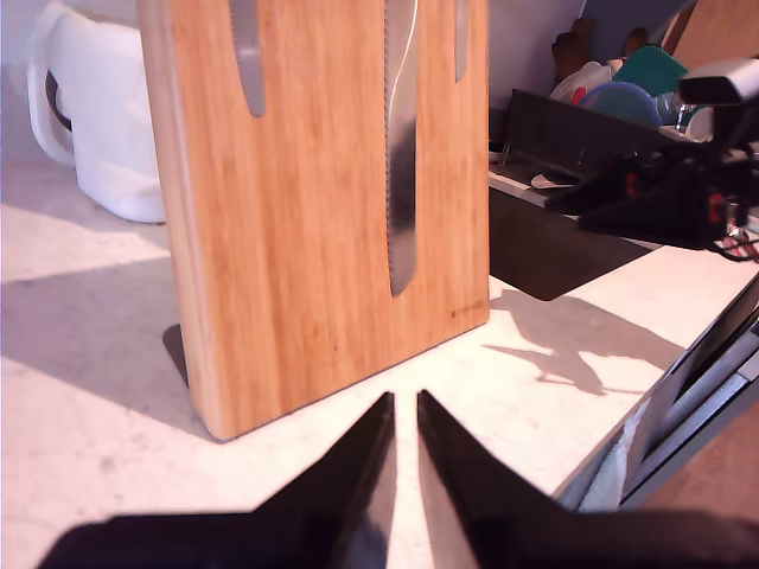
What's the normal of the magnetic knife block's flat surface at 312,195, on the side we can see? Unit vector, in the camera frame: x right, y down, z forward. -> (0.76, 0.13, -0.64)
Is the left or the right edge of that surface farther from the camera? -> right
